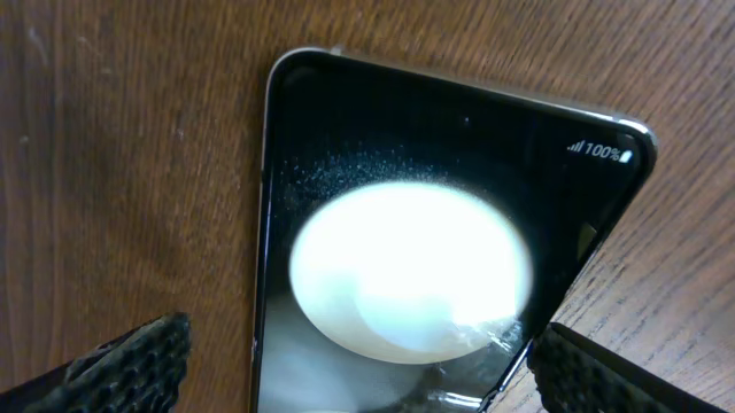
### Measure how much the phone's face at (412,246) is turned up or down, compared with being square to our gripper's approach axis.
5° down

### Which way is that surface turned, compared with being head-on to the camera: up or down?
Down

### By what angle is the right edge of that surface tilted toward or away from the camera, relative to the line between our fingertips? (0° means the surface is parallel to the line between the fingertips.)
5° toward

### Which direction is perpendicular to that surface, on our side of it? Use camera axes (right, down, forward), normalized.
[-0.10, 0.51, -0.86]

